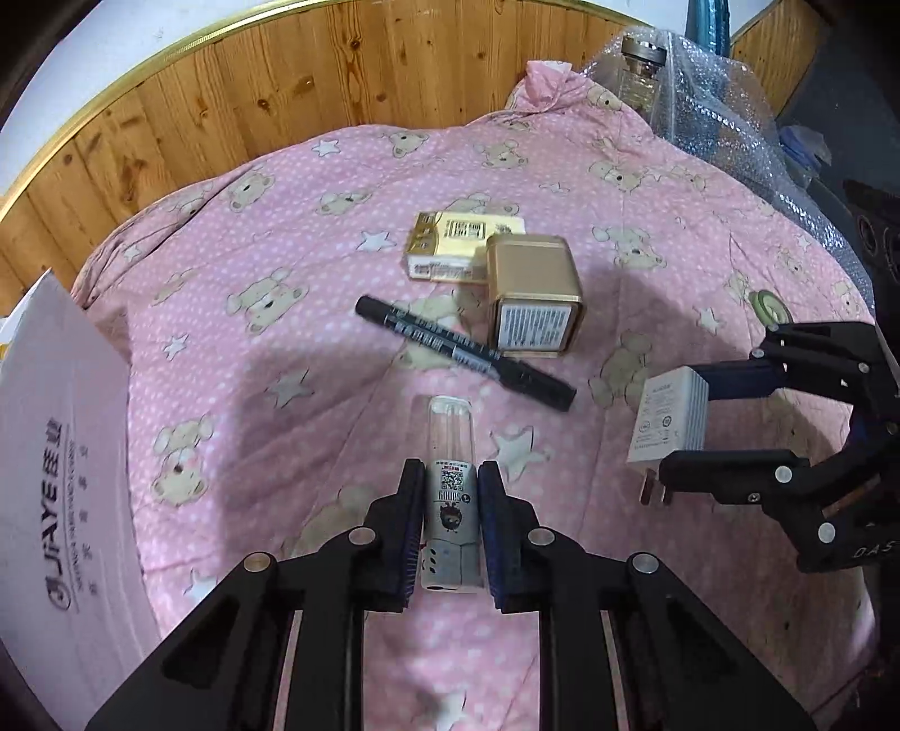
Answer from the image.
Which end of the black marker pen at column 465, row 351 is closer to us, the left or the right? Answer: right
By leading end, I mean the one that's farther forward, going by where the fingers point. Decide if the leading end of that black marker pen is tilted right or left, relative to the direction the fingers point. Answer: left
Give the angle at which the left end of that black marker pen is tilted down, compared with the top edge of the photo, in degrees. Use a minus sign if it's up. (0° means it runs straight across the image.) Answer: -25
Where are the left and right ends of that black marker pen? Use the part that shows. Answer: column 357, row 301 and column 571, row 403
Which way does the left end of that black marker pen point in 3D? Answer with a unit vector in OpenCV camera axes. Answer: [-0.85, -0.42, 0.32]
